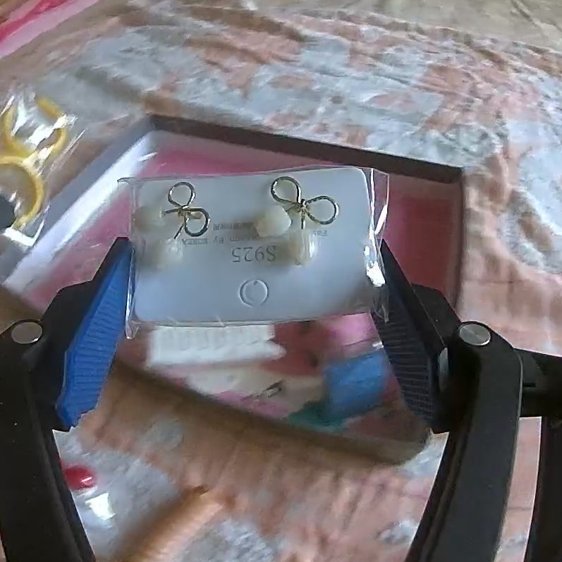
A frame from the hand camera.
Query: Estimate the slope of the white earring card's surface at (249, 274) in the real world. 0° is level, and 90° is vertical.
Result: 35 degrees.
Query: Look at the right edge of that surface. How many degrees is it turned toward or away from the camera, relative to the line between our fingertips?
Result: Toward the camera by 6 degrees.
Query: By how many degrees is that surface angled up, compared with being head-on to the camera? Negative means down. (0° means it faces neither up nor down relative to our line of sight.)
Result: 1
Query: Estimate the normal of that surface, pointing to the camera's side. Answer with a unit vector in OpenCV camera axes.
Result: (-0.03, 0.00, -1.00)
